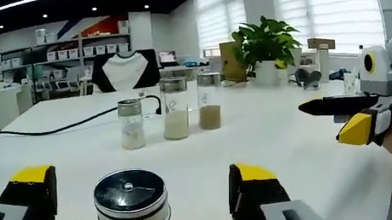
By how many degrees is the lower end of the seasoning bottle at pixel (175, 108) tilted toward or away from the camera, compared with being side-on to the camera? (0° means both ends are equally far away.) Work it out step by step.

Ends: lower (177, 139); upper (172, 77)
Axis, upper to lower (right, down, forward): x=0.06, y=0.96, z=0.27
Result: away from the camera by 15°

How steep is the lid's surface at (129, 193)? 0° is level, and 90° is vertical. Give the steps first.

Normal (right, down, forward): x=0.01, y=-0.94, z=-0.34
Up: x=-0.03, y=-0.96, z=-0.28
Result: 4°

